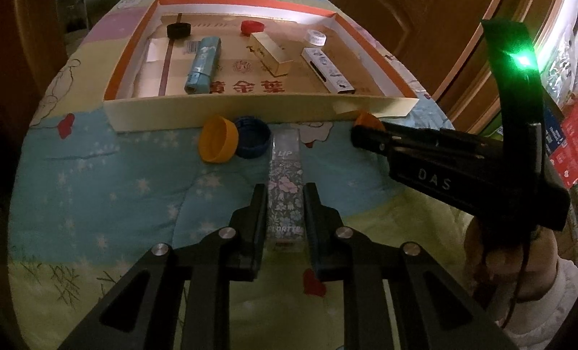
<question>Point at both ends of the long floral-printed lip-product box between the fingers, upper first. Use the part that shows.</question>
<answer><284, 125> and <288, 252></answer>
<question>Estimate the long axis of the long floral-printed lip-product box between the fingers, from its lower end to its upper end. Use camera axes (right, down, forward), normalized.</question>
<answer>[-0.03, -0.82, 0.58]</answer>
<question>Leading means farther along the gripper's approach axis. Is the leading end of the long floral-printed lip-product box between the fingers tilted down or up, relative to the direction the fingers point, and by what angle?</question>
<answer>29 degrees up.</answer>
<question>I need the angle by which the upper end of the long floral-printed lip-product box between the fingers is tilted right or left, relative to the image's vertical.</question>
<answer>1 degree left.</answer>
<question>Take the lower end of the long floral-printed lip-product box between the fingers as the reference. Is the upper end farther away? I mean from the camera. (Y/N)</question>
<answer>Y</answer>
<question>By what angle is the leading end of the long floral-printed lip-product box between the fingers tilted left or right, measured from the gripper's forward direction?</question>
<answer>1 degree left.</answer>
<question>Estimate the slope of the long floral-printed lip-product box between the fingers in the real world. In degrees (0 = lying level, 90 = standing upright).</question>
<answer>6 degrees.</answer>
